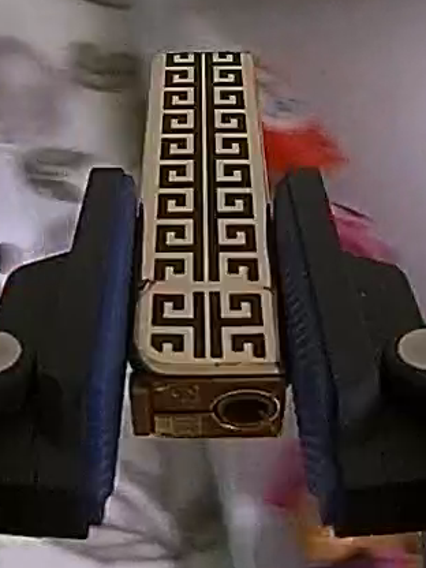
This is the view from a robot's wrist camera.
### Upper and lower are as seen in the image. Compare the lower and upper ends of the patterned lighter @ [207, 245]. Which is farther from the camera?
upper

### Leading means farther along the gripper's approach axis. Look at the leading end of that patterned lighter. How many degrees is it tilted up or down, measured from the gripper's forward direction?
12 degrees up

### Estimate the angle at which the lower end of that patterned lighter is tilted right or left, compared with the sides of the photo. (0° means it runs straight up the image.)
2 degrees right

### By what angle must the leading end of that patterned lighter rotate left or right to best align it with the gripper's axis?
0 degrees

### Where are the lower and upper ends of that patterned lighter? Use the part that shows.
[213, 440] and [200, 50]

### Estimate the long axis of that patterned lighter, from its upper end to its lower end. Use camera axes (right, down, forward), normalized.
[0.03, 0.75, -0.66]

